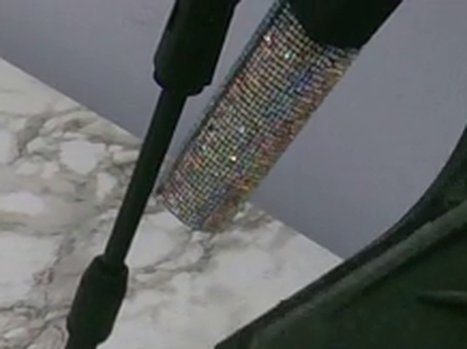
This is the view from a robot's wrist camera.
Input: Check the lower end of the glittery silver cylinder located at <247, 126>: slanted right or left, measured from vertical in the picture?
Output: Left.
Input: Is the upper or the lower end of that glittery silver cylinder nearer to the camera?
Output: Upper.
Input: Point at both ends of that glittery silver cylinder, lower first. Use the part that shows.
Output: <182, 219> and <320, 21>
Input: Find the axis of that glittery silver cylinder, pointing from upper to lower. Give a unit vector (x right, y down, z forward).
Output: x=-0.53, y=0.73, z=0.43
